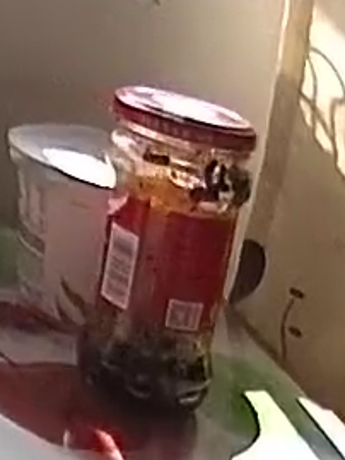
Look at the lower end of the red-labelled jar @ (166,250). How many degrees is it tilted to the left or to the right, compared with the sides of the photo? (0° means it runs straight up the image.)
Left by 10 deg.
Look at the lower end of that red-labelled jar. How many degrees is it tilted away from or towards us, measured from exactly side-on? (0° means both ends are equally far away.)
Away by 16 deg.
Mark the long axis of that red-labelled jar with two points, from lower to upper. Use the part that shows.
(135,404) and (187,96)
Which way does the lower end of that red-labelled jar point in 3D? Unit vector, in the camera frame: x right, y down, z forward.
x=-0.22, y=0.94, z=0.25
